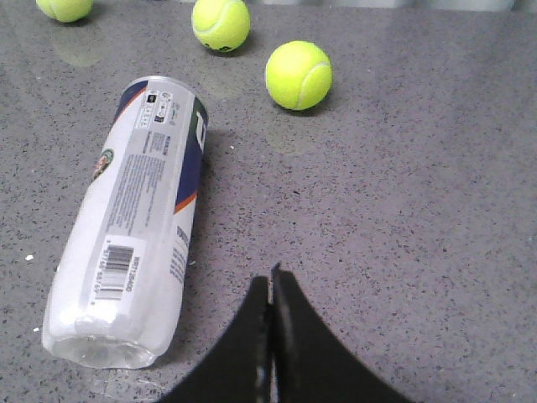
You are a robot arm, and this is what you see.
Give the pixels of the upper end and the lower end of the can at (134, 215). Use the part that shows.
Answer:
(168, 77) and (95, 367)
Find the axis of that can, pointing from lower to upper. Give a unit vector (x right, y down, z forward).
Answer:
(0.01, -0.80, 0.59)
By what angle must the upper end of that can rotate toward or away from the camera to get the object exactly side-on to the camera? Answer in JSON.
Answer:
{"turn": "toward", "degrees": 37}
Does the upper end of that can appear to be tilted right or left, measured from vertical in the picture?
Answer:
Right
